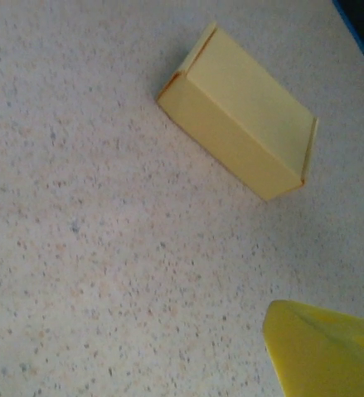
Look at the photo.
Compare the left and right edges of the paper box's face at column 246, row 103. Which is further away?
The right edge
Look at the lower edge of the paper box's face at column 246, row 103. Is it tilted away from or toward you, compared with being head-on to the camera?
Toward me
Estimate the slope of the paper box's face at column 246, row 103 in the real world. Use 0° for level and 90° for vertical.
0°
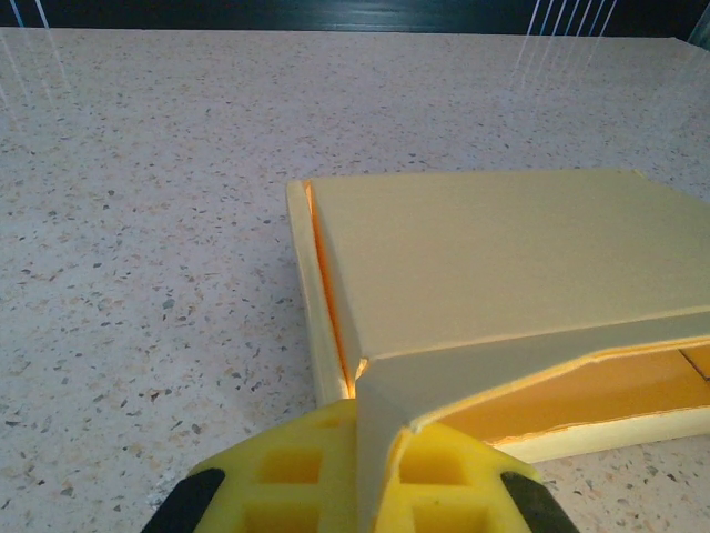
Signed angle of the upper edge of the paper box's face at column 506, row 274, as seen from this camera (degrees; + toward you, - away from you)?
-56
